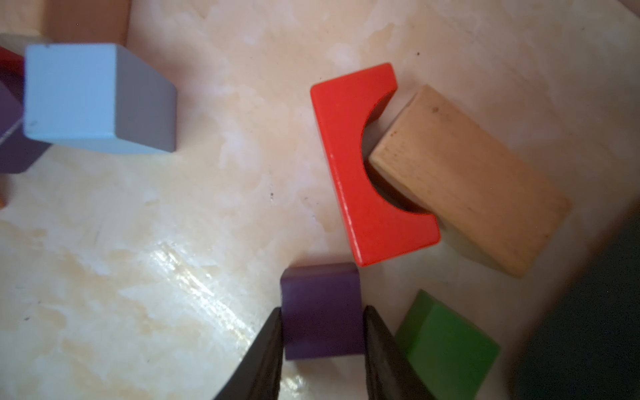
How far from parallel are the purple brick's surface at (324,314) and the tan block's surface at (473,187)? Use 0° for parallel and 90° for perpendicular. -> 2 degrees
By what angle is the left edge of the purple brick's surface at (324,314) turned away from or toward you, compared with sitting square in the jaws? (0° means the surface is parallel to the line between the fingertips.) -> 2 degrees toward me
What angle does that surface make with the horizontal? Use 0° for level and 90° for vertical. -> 2 degrees
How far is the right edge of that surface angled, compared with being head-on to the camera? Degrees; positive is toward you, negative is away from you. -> -2
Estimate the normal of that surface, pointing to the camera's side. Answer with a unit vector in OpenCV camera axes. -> [0.02, 0.01, -1.00]
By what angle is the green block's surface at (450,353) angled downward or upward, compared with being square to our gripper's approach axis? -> 32 degrees upward
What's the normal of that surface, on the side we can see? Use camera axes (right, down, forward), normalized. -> [-0.04, -0.06, -1.00]
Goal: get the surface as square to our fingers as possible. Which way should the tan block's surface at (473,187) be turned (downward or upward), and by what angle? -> Turn it 29 degrees downward
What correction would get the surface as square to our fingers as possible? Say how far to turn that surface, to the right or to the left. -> 0 degrees
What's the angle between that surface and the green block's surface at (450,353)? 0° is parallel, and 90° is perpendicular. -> 4 degrees
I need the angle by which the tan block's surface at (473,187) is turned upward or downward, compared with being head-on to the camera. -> 4 degrees upward
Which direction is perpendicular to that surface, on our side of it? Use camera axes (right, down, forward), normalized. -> [-0.01, -0.01, -1.00]
